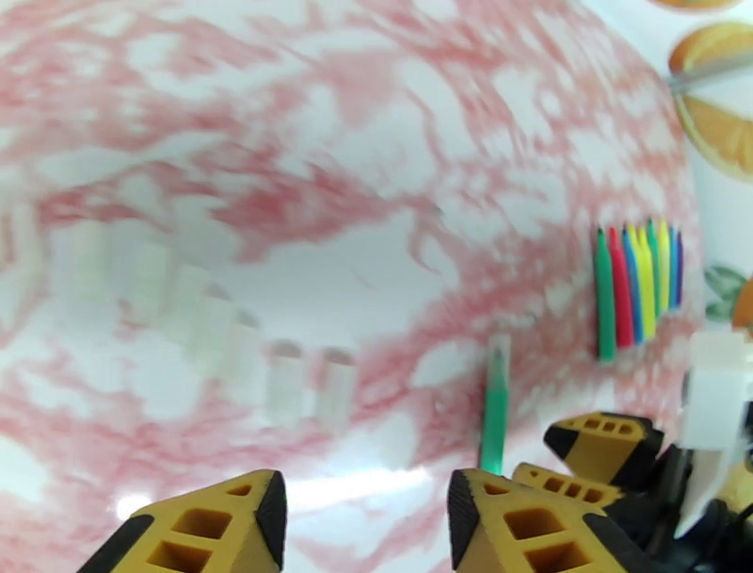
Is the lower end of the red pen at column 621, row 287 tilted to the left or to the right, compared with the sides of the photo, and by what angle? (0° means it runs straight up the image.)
5 degrees right
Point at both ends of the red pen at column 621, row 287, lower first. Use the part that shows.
column 625, row 347 and column 614, row 227
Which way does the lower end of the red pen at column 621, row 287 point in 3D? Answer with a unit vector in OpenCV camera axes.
(0.16, 0.99, 0.04)
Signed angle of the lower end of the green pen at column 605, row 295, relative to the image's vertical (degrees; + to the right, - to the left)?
4
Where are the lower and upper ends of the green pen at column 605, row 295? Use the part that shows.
column 607, row 361 and column 598, row 228
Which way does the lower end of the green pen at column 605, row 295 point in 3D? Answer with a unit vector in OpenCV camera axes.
(0.09, 1.00, -0.02)
